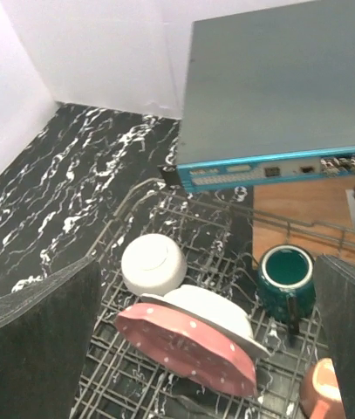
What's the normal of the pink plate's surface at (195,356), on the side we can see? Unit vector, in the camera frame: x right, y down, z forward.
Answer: x=-0.52, y=0.68, z=-0.51
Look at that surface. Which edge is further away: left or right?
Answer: left
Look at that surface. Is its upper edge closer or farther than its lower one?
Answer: closer
